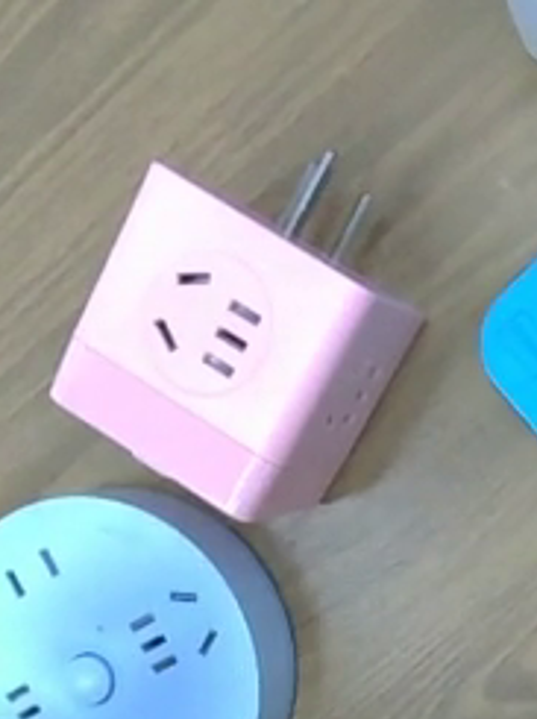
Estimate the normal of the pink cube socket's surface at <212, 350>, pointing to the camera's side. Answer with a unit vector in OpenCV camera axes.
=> x=-0.32, y=-0.08, z=-0.94
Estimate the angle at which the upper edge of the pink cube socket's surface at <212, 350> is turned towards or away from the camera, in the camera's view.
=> 5 degrees away from the camera
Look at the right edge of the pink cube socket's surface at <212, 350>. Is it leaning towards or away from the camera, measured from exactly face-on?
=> towards the camera
